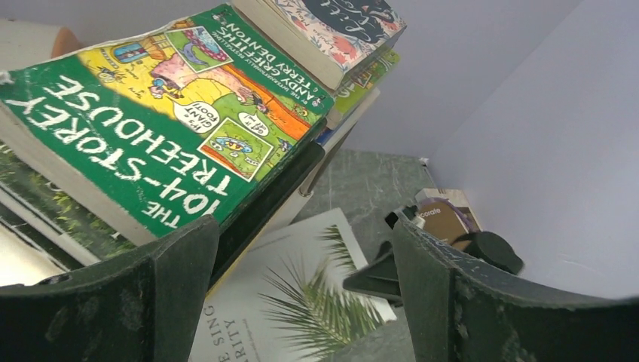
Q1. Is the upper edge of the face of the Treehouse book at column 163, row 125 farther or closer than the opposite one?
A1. farther

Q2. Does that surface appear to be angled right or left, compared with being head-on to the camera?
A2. right

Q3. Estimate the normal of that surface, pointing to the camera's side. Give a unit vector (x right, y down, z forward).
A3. (0.49, -0.51, -0.71)

